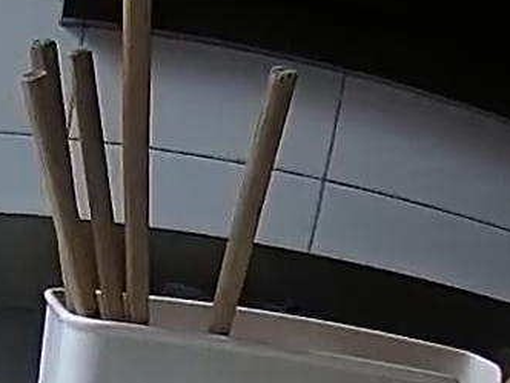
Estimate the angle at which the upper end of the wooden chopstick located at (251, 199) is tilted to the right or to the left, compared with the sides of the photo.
14 deg right
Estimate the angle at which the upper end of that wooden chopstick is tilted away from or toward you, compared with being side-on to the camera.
22 deg toward
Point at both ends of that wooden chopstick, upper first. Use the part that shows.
(286, 67) and (217, 334)
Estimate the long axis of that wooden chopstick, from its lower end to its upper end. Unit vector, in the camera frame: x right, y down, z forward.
(0.23, -0.91, -0.35)
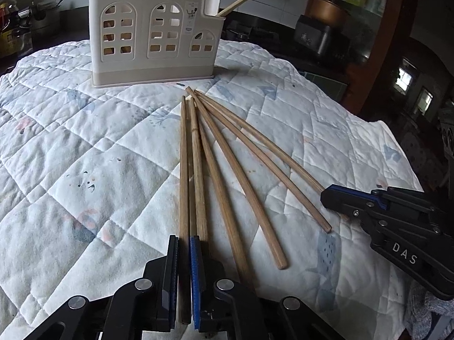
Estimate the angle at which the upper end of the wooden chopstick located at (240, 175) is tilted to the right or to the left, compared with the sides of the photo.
28 deg left
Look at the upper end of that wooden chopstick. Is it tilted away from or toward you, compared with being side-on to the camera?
away
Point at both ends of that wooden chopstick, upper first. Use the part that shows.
(188, 86) and (285, 268)
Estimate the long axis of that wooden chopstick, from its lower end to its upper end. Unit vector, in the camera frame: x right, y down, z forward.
(-0.37, -0.72, 0.58)
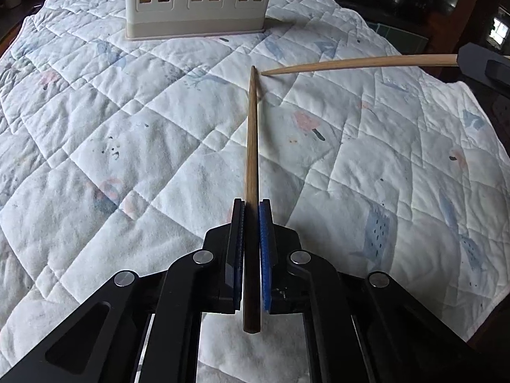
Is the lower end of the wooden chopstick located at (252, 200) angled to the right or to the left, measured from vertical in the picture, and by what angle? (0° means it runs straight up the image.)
0 deg
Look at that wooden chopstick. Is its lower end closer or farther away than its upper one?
closer
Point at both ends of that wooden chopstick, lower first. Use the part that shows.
(250, 333) and (253, 66)
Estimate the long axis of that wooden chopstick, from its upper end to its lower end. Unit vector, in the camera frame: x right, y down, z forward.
(0.00, 0.73, -0.68)
